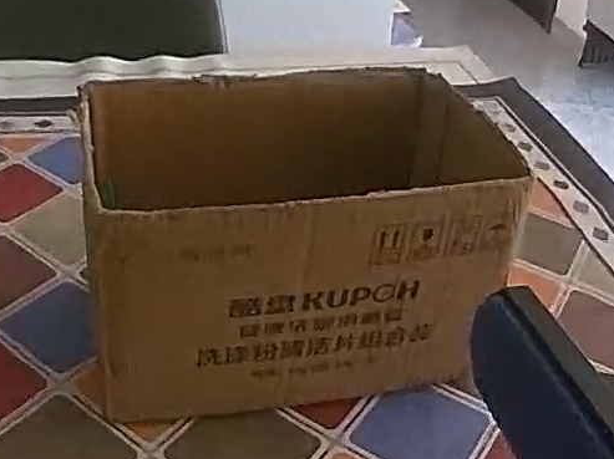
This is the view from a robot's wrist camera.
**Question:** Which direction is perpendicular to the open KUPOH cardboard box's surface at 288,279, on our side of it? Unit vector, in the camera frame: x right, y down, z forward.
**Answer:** x=0.25, y=0.59, z=-0.77

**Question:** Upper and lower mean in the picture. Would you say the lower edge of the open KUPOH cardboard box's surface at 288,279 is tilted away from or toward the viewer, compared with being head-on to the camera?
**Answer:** away from the viewer

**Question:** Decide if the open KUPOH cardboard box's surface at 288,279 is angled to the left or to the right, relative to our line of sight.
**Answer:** to the right

